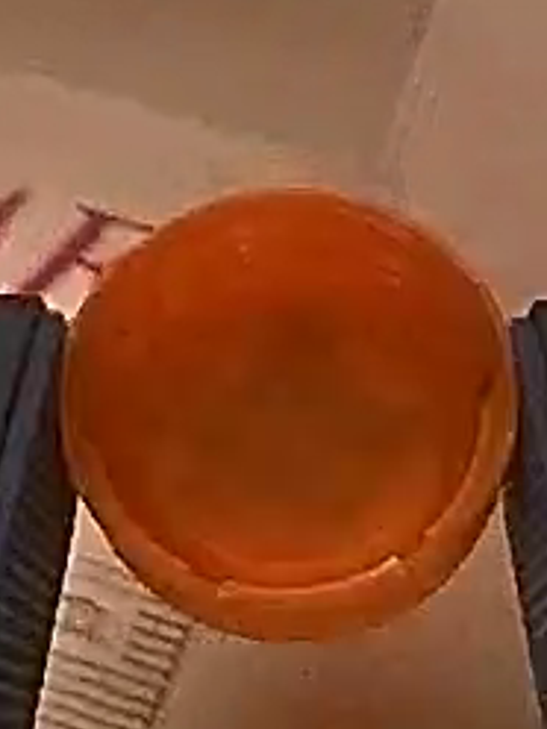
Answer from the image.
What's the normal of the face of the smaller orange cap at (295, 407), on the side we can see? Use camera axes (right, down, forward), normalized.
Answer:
(-0.08, 0.03, -1.00)
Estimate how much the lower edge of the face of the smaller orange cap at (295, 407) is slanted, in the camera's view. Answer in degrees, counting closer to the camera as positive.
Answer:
-3
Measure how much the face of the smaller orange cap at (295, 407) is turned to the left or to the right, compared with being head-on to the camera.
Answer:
left by 4°
